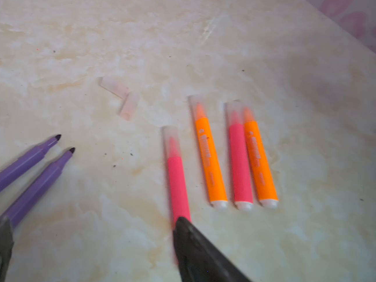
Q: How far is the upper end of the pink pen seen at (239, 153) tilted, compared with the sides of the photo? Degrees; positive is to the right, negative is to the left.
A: -6
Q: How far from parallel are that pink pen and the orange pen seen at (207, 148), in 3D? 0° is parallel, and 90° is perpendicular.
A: 12°
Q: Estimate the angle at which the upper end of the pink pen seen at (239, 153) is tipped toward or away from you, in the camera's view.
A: 33° away from me
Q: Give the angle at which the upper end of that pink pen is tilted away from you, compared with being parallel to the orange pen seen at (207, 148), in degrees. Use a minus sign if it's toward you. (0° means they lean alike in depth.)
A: 8
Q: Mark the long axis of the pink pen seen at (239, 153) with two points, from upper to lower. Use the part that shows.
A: (233, 100) and (244, 210)
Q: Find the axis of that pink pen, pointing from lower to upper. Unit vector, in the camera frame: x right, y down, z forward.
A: x=0.07, y=-0.83, z=0.55
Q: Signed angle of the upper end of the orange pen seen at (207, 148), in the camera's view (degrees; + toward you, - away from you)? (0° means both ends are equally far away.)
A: -27
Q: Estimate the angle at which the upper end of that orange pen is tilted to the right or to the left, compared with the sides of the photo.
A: 13° to the left
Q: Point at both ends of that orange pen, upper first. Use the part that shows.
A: (195, 95) and (220, 208)
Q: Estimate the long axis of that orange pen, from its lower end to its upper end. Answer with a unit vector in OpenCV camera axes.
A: x=-0.12, y=-0.88, z=0.46
